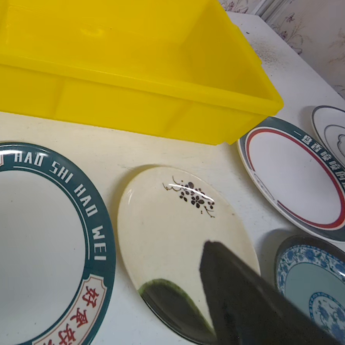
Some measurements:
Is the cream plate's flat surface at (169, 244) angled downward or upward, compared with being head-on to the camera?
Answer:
Upward.
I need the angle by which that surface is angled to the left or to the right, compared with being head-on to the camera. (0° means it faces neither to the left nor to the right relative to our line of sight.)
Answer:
33 deg to the right.
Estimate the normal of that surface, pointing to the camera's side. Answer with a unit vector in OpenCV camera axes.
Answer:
(0.52, -0.47, -0.71)
